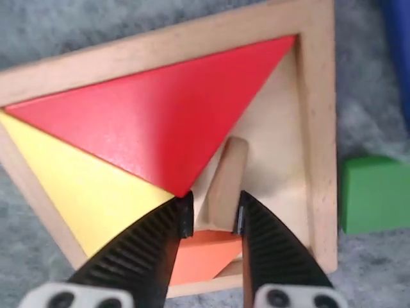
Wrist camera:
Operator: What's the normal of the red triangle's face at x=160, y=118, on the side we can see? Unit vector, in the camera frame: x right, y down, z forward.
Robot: [0.03, 0.51, -0.86]
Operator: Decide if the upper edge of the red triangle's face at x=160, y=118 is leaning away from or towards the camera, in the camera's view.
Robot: towards
